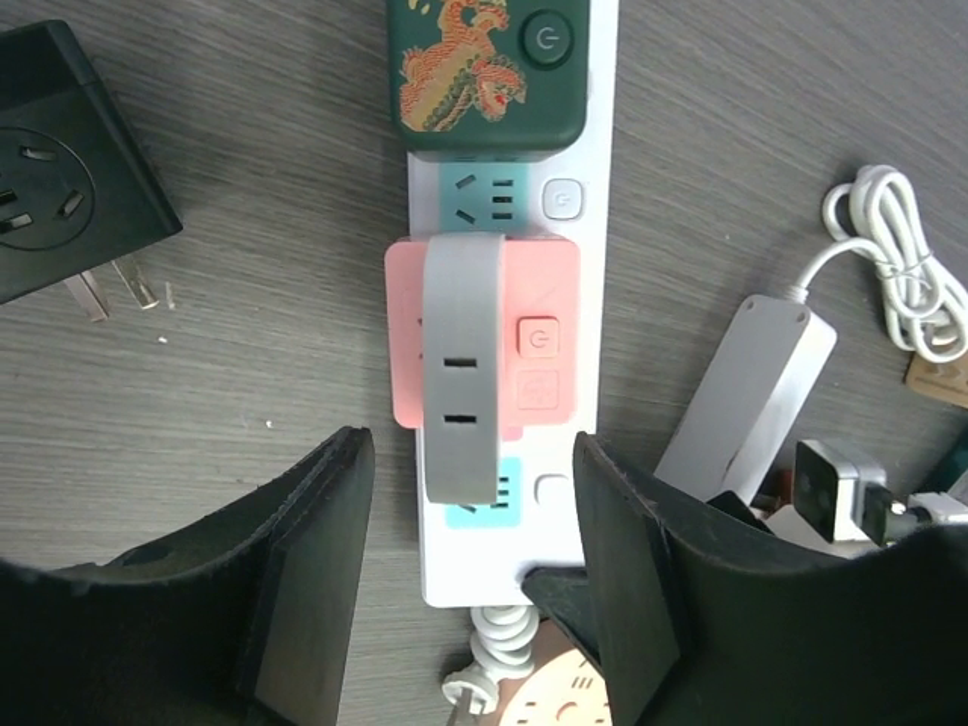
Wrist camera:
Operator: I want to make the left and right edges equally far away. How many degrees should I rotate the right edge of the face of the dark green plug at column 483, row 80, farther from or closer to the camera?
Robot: turn it closer to the camera by 3°
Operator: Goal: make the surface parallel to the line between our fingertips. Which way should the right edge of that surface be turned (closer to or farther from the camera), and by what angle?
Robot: turn it closer to the camera by 2°
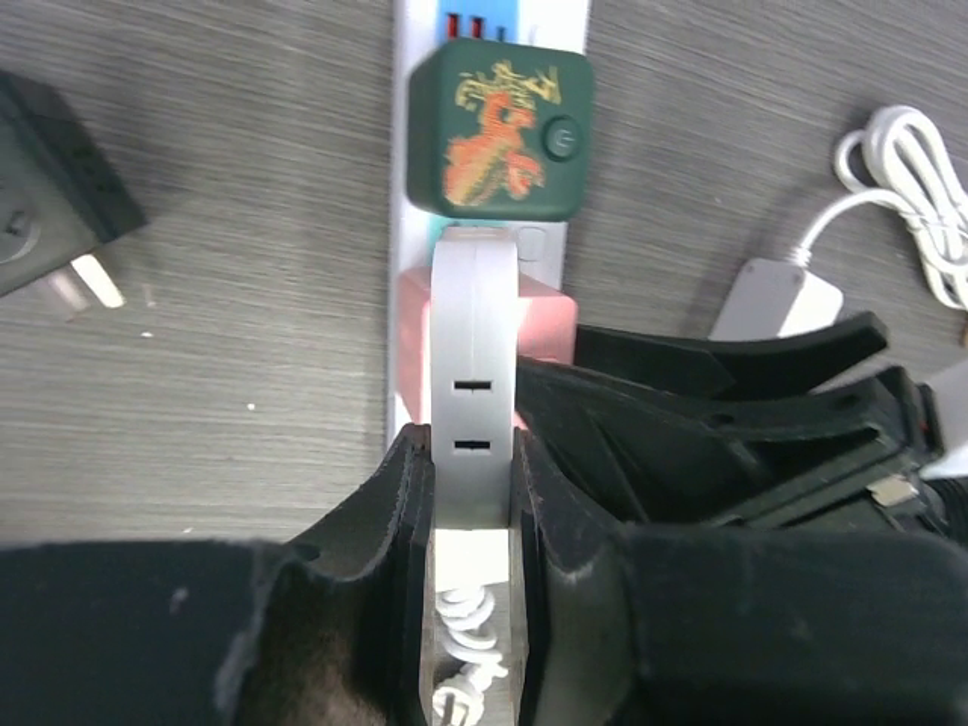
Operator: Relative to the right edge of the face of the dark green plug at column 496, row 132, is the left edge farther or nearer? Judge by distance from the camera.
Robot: nearer
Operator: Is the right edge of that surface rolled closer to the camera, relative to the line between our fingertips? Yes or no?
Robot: no
